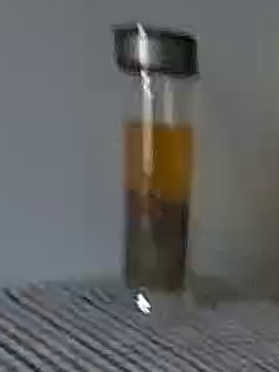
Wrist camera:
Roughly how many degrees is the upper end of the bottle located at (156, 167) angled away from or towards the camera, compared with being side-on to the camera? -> Towards the camera by 5 degrees.
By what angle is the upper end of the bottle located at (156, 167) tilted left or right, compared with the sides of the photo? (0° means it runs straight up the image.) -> 0 degrees.
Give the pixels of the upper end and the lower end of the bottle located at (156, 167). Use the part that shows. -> (151, 24) and (150, 312)
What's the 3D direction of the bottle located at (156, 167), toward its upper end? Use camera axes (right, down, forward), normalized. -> (0.07, -0.99, -0.10)
